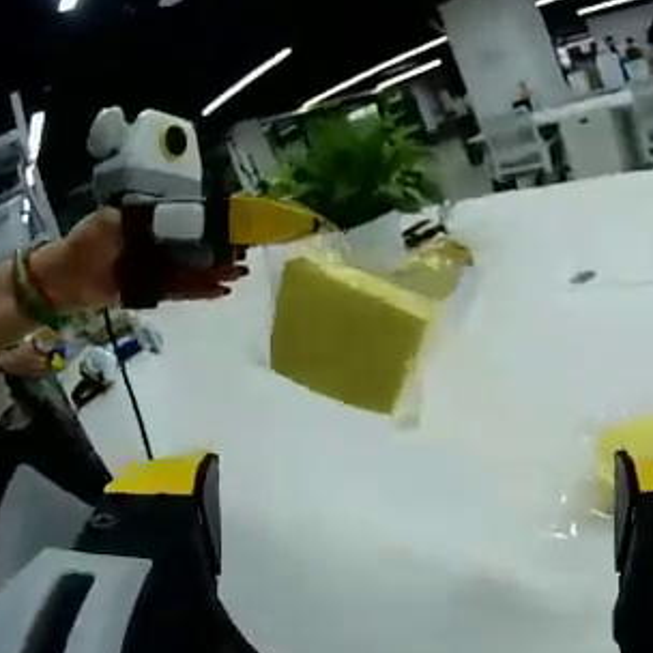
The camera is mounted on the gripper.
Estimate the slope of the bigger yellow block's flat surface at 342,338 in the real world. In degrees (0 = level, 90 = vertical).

71 degrees

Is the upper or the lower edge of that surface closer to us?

The upper edge

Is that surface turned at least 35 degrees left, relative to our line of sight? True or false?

False

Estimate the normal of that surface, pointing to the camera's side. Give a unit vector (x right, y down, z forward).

(-0.44, 0.17, -0.88)

